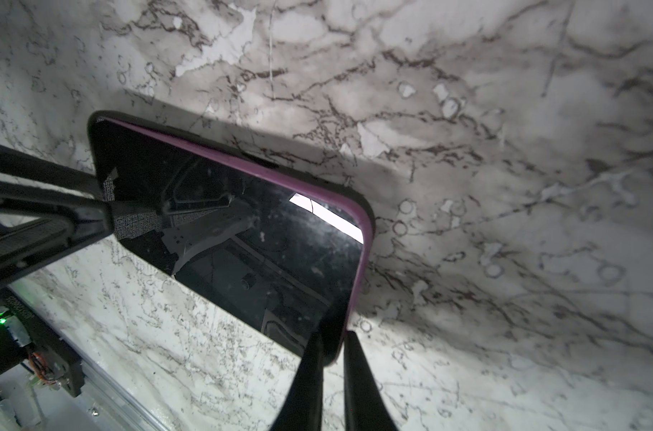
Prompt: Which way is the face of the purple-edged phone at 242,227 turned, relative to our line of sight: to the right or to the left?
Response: To the left

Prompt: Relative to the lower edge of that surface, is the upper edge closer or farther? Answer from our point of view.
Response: Closer

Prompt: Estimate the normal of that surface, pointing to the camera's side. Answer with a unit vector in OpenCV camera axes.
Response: (-0.40, 0.33, -0.85)

